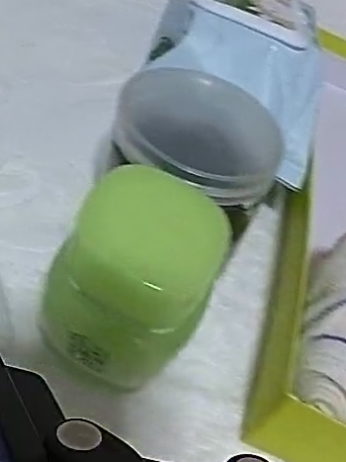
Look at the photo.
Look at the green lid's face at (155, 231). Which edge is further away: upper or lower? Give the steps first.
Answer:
Normal (right, down, forward): (0.30, -0.61, -0.73)
Result: Upper
